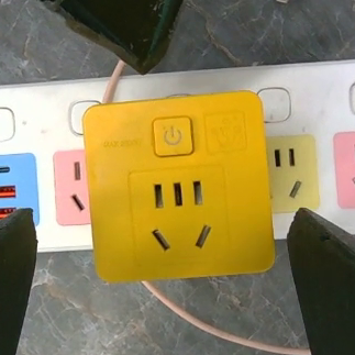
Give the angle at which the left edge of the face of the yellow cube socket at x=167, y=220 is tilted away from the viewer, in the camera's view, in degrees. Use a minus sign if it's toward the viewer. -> 4
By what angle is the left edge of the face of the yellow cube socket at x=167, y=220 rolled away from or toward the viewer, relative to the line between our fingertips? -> Away from the viewer by 4°
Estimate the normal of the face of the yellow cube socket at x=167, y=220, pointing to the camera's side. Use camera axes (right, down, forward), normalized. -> (-0.04, 0.03, -1.00)
